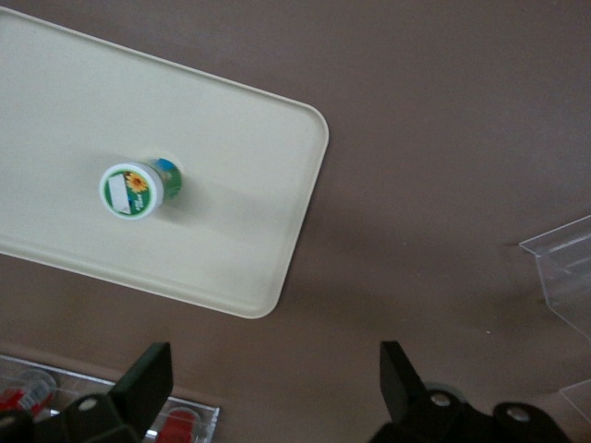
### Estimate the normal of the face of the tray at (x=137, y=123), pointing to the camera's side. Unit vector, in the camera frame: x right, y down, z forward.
x=0.00, y=0.26, z=-0.97

